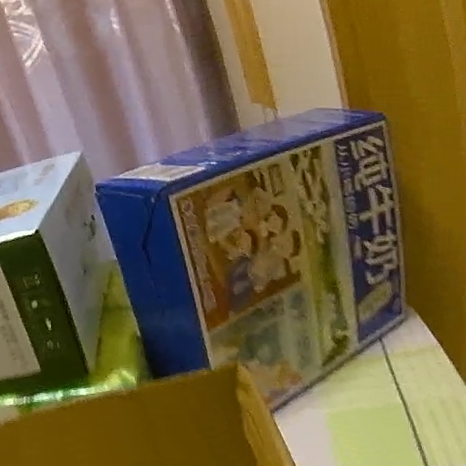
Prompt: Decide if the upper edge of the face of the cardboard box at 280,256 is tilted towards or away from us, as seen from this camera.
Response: Towards.

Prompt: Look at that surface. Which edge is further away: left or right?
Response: Right.

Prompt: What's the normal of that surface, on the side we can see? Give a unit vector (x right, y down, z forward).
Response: x=0.67, y=0.12, z=-0.73

